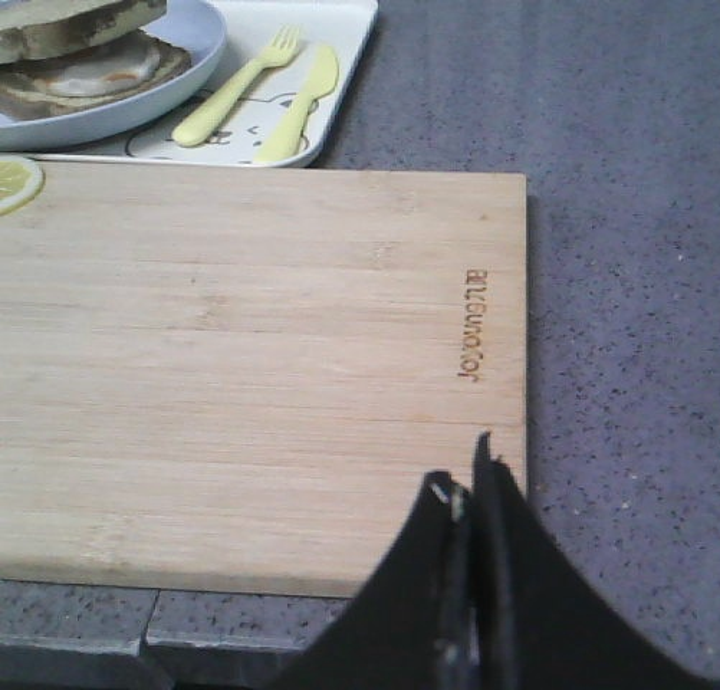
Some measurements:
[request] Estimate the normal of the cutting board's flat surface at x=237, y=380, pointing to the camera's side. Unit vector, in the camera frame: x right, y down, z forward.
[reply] [-0.11, -0.68, -0.72]
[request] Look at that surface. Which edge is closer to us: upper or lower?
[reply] lower
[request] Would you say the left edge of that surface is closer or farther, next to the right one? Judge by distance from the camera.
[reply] farther
